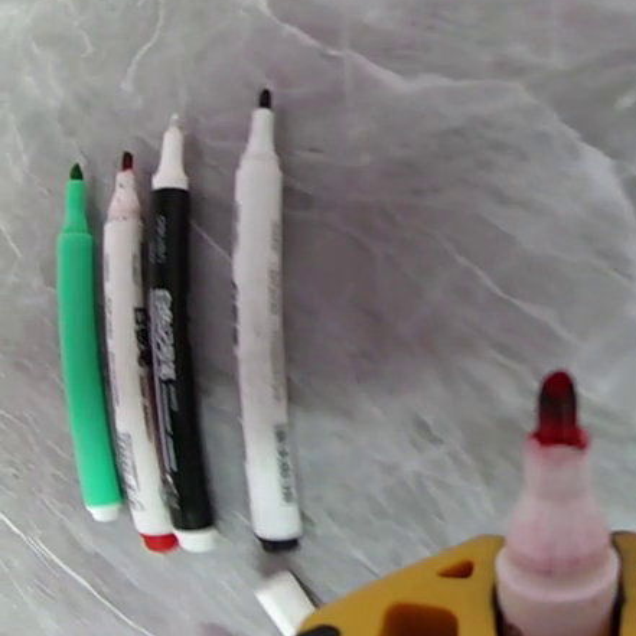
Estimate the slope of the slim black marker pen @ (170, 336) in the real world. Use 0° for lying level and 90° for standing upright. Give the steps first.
Ends: upper (177, 117); lower (200, 552)
Axis, lower to upper (right, down, forward): x=-0.05, y=-1.00, z=0.04
Up: x=-0.32, y=-0.01, z=-0.95
Result: 1 deg
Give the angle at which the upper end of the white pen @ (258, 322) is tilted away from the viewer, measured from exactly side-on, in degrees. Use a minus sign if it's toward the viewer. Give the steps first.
Ends: upper (264, 90); lower (284, 551)
Axis, lower to upper (right, down, forward): x=-0.04, y=-1.00, z=0.05
Result: 3
